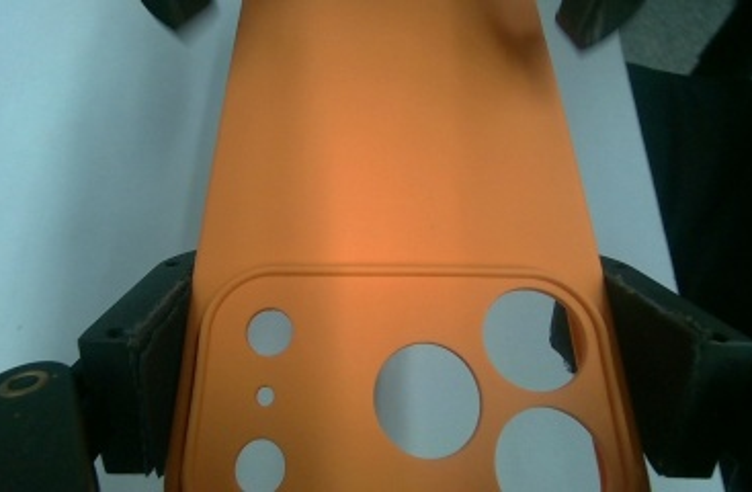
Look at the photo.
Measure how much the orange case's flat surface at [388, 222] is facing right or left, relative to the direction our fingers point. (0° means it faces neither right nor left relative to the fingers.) 0 deg
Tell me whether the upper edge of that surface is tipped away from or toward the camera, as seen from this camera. away
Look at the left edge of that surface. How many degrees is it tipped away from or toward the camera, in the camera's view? toward by 5 deg
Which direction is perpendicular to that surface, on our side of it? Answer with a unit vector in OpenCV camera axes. [0.06, -0.39, -0.92]
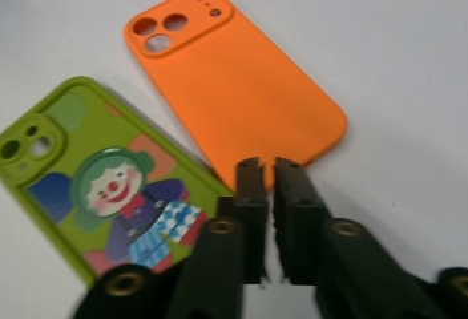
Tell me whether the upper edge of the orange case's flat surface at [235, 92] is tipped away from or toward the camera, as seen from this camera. away
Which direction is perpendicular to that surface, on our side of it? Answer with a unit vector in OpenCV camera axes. [-0.12, -0.38, -0.92]
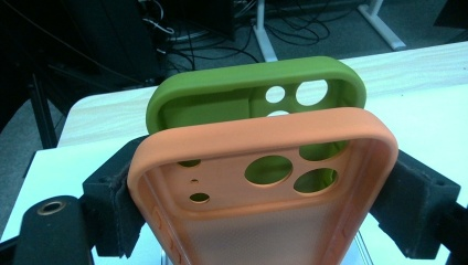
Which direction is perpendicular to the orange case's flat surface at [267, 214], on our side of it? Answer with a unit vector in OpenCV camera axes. [0.06, 0.59, -0.80]
